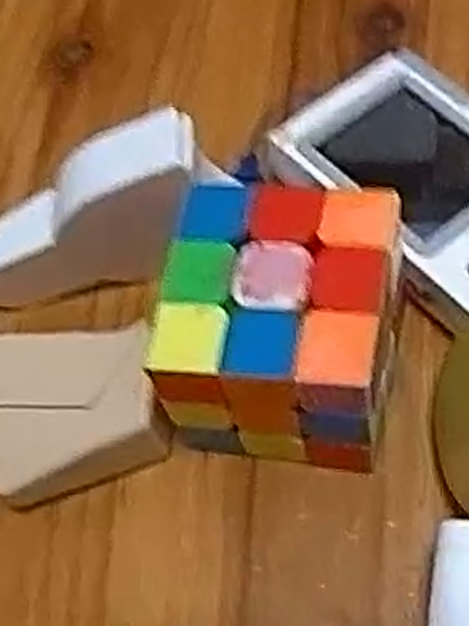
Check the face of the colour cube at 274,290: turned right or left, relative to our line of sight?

left

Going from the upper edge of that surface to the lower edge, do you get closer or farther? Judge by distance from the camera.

closer

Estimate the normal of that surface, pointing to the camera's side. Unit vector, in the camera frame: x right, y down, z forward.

(-0.17, -0.48, -0.86)

